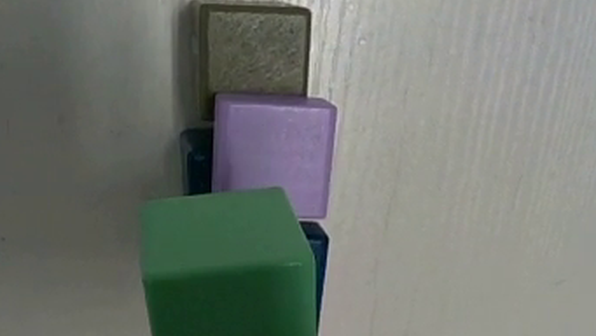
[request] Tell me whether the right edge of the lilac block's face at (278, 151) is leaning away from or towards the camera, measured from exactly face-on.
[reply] away
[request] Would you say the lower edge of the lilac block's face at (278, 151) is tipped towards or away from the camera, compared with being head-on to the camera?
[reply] away
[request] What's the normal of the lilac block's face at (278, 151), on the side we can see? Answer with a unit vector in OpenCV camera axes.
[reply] (0.18, 0.21, -0.96)
